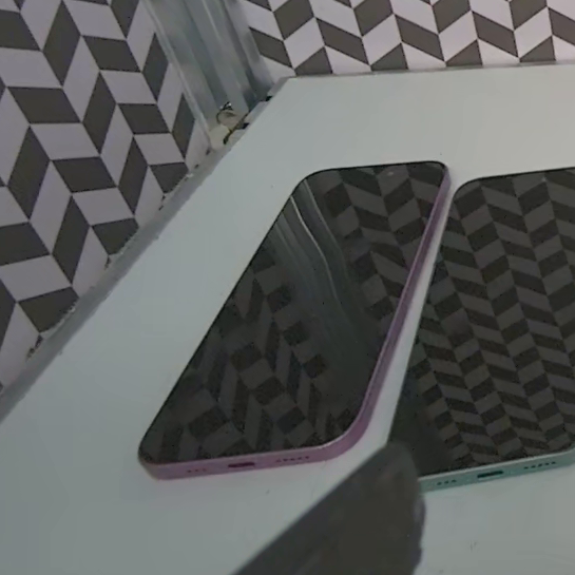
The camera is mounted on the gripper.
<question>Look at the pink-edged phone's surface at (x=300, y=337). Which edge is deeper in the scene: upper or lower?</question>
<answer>The upper edge</answer>
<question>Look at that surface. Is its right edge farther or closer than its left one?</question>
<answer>Closer</answer>
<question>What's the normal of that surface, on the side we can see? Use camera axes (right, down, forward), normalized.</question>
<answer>x=-0.31, y=-0.70, z=-0.64</answer>
